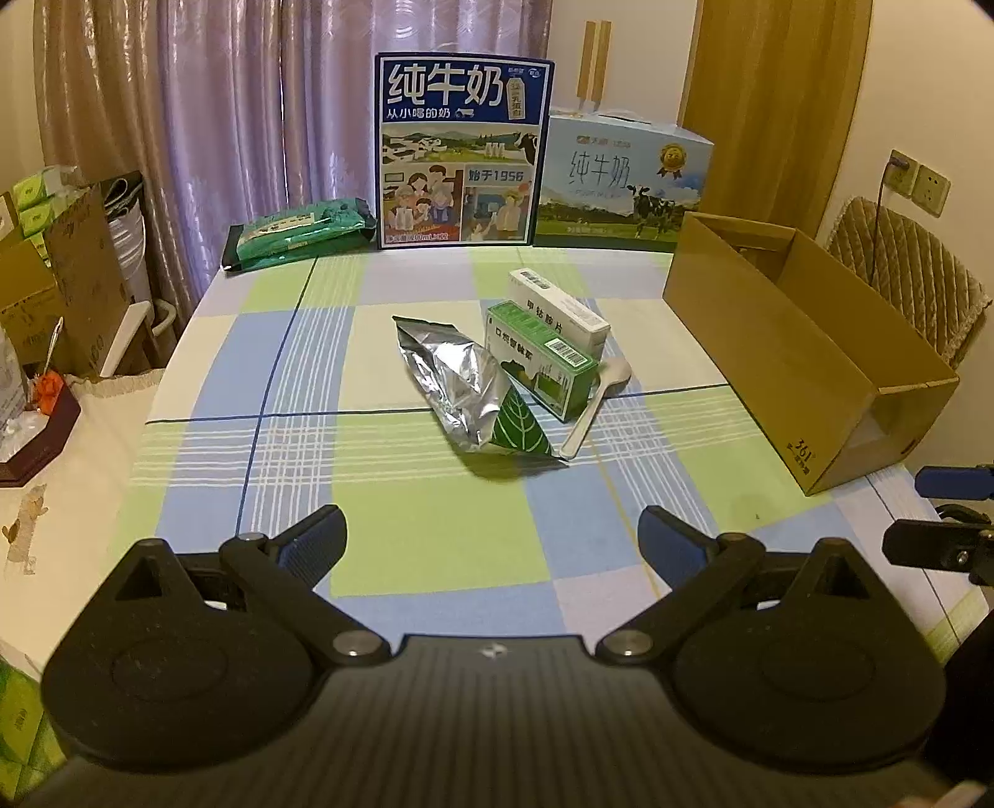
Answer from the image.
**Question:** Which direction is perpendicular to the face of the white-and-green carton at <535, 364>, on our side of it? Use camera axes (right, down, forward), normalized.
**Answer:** [-0.76, 0.40, -0.51]

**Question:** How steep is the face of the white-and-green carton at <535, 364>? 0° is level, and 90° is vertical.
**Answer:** 90 deg

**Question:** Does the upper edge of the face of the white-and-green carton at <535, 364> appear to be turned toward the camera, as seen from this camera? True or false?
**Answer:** true

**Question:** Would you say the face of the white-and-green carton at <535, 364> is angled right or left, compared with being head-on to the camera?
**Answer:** left

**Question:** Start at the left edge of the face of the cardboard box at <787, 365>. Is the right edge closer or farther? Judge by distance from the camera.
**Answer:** closer

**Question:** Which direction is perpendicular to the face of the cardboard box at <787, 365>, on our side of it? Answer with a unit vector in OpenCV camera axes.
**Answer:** [-0.98, 0.11, -0.17]

